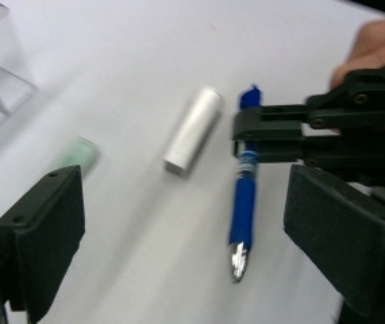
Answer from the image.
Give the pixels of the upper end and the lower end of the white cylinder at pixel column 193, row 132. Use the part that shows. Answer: column 218, row 90 and column 170, row 172
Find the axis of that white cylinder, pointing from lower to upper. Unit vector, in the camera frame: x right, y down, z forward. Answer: x=0.43, y=-0.77, z=0.47
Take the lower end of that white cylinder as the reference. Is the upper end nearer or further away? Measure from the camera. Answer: Further away
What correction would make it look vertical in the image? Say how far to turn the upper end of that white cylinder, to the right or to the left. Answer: Turn it left by 30 deg
